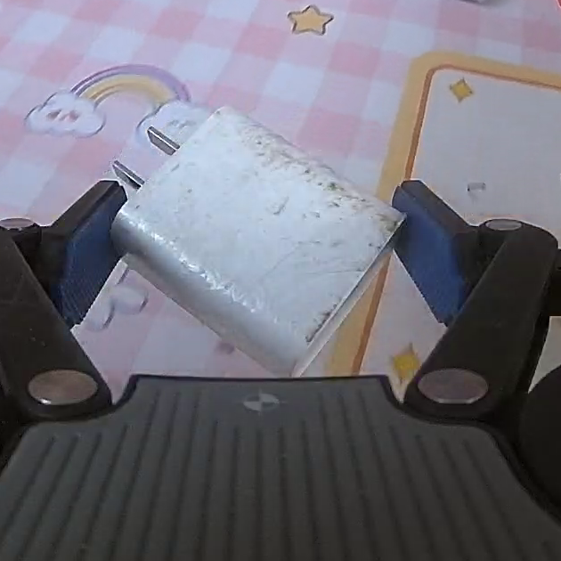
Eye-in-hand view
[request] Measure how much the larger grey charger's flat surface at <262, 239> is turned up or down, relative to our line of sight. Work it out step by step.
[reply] Normal (right, down, forward): (0.02, -0.33, -0.95)
Result: 23° up
